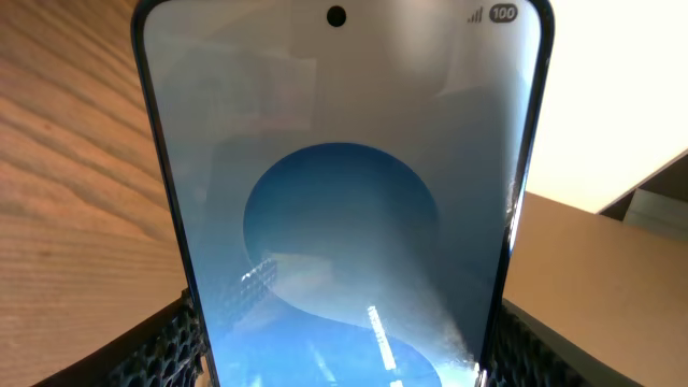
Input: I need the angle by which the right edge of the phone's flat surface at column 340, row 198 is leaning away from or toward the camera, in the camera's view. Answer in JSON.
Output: {"direction": "toward", "degrees": 5}
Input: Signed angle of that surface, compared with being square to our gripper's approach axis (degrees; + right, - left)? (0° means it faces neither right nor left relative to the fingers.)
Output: -4
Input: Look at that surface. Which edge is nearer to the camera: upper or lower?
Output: the upper edge
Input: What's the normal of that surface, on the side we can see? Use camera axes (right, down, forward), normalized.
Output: [-0.07, 0.39, -0.92]
